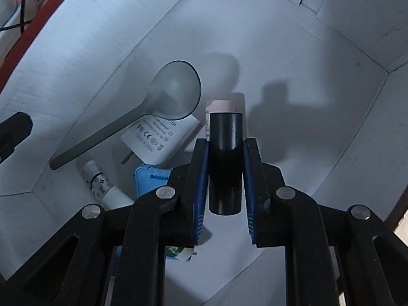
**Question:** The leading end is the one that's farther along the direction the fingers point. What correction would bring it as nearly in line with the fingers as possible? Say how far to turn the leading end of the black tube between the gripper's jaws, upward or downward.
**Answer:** Turn it 68 degrees downward

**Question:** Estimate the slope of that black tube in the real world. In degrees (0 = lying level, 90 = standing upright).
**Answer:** 7 degrees

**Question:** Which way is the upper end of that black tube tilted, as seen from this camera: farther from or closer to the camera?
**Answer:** Closer to the camera

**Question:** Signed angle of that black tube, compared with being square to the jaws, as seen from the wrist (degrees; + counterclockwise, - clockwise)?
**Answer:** 2

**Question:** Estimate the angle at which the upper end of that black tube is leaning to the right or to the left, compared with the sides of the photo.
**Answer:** 2 degrees to the left

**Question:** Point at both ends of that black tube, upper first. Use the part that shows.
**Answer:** (224, 113) and (227, 215)

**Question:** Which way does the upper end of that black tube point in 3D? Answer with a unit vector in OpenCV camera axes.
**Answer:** [-0.03, -0.99, -0.15]

